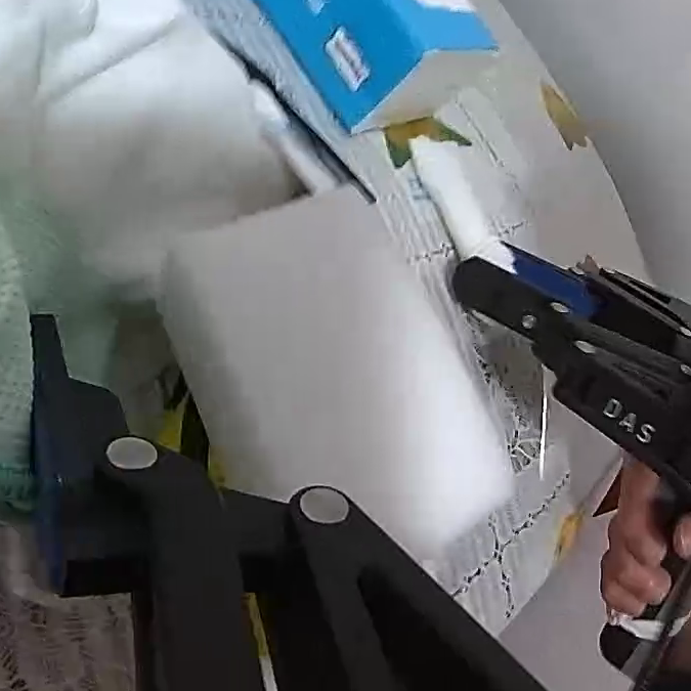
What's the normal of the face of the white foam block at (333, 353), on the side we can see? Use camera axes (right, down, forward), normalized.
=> (0.47, -0.35, -0.81)
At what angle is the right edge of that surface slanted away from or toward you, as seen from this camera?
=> 29° away.
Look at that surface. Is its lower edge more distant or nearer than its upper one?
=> Nearer.
